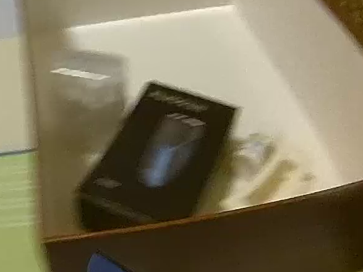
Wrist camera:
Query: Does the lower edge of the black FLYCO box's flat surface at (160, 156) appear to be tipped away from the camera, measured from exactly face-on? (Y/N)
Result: N
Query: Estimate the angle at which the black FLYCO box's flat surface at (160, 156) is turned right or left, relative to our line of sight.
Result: 6° right.
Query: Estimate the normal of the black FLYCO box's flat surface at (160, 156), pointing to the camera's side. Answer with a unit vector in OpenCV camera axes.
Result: (0.10, -0.69, -0.72)
